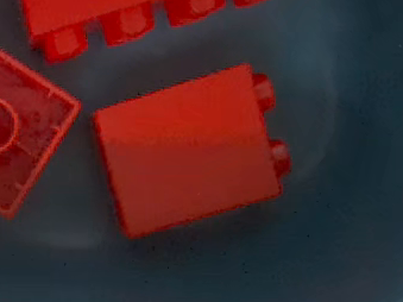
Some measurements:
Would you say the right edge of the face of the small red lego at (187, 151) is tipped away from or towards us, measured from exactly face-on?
Away from us.
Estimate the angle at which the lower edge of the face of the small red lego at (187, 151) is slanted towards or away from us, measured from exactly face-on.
1° away from us.
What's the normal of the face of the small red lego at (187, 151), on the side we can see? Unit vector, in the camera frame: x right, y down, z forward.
(0.23, 0.02, -0.97)
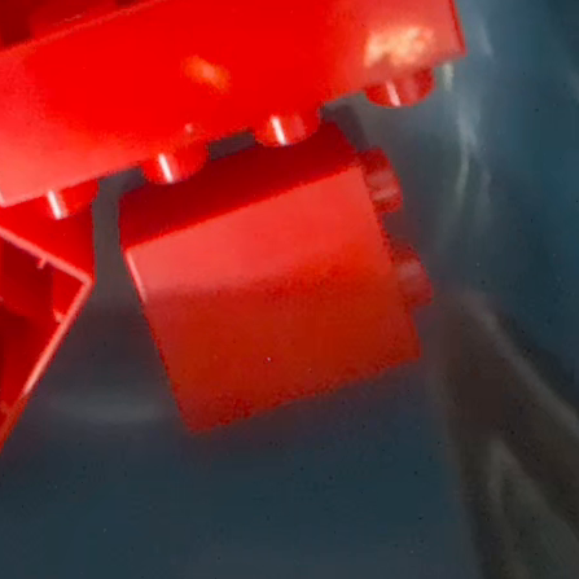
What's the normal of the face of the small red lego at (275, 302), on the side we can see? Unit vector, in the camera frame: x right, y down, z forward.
(0.19, 0.55, -0.82)
